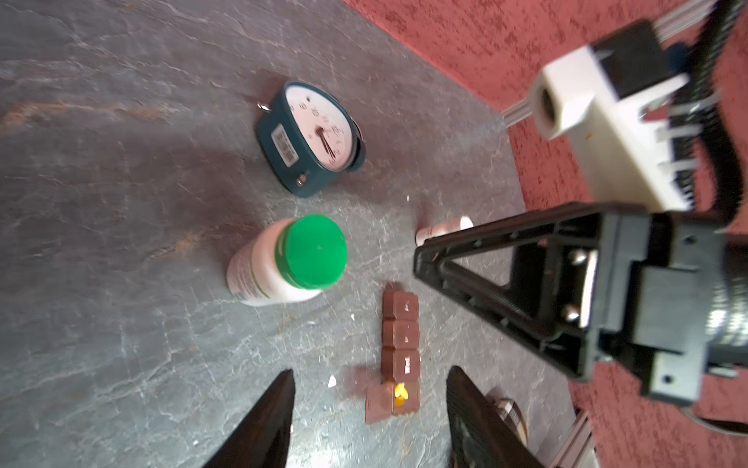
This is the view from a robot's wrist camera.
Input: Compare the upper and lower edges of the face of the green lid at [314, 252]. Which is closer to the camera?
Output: The lower edge
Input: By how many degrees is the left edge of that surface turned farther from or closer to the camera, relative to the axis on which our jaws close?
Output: Closer to the camera by 37°
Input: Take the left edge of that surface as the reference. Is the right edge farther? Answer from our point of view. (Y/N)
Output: Y
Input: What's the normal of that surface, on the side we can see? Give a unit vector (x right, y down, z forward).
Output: (0.62, -0.20, -0.76)
